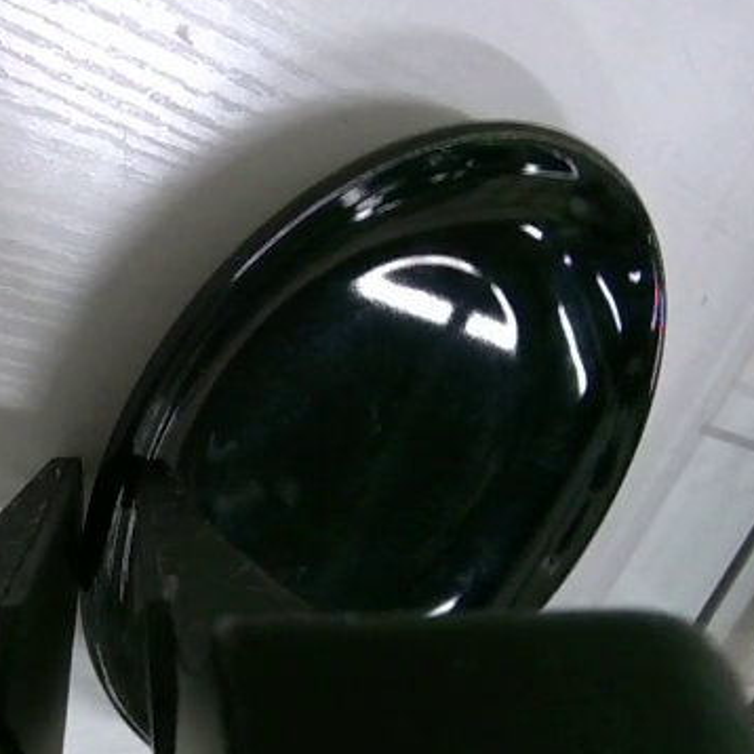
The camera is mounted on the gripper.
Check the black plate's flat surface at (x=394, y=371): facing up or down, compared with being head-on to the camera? Down
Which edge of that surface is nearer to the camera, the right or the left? The left edge
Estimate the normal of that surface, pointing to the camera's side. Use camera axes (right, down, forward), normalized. [0.65, 0.41, -0.64]
